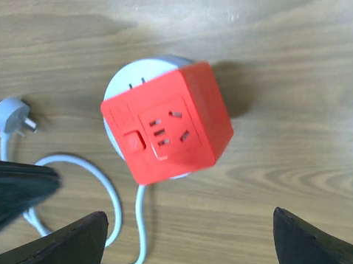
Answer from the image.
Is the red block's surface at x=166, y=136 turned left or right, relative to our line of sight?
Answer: left
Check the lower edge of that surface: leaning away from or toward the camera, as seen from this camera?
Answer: away from the camera
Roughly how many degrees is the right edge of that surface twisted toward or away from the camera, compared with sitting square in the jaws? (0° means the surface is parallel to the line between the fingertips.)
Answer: 16 degrees toward the camera
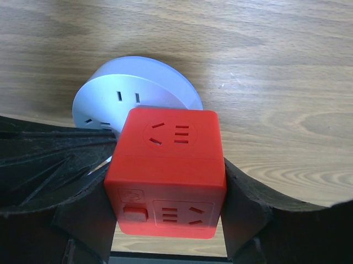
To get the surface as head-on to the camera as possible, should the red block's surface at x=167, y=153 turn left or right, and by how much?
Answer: turn it 2 degrees right
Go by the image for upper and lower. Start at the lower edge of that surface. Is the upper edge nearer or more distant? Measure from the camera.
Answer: more distant
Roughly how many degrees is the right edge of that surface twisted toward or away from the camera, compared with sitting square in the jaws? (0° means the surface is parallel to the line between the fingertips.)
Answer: 1 degree away from the camera
